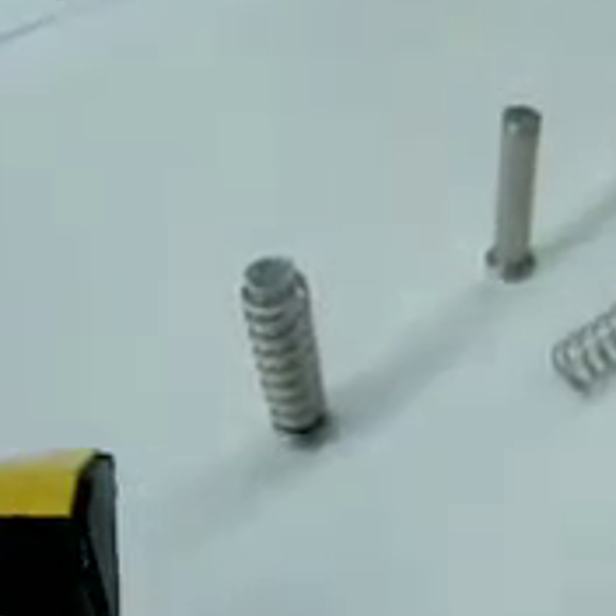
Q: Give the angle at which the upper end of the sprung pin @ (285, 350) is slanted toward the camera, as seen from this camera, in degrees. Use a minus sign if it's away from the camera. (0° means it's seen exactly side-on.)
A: 50
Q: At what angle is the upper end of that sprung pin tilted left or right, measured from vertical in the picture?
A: 11 deg left
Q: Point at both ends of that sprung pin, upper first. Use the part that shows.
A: (268, 256) and (305, 442)
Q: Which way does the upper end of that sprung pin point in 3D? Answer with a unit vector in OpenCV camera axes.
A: [-0.09, -0.69, -0.72]
